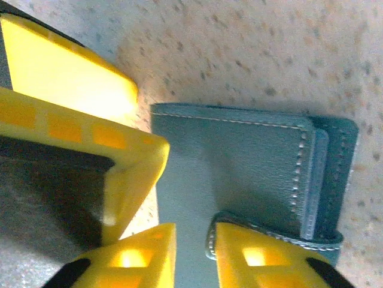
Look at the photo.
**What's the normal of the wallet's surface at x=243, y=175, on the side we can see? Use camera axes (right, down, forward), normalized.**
[-0.56, 0.25, -0.79]

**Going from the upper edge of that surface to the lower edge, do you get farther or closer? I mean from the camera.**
Farther.

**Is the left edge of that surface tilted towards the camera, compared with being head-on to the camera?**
No.

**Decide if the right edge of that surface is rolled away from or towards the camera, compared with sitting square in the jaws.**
Towards.

